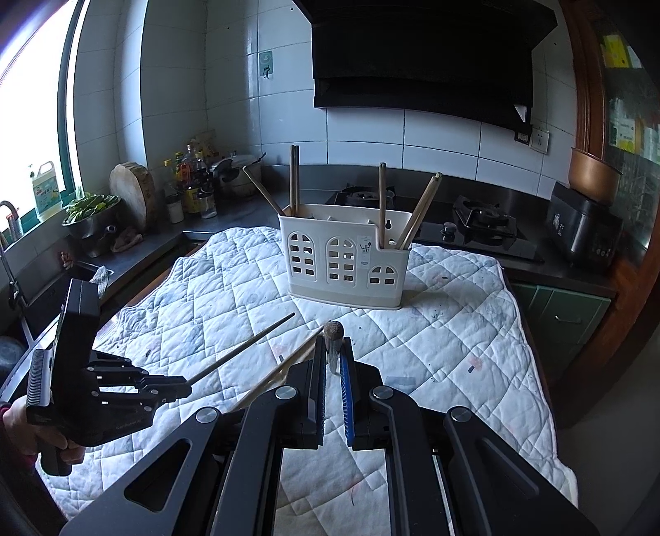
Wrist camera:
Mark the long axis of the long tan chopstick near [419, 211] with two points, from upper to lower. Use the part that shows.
[440, 173] and [397, 248]
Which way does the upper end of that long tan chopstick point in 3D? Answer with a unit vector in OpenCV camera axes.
x=0.12, y=-0.50, z=-0.86
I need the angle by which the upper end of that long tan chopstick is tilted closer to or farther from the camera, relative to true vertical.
24 degrees closer to the camera
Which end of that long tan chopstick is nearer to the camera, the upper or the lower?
The upper end
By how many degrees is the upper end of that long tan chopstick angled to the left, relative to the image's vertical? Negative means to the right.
-30
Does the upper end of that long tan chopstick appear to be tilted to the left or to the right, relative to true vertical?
To the right
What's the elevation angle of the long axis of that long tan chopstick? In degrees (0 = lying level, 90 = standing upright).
61 degrees
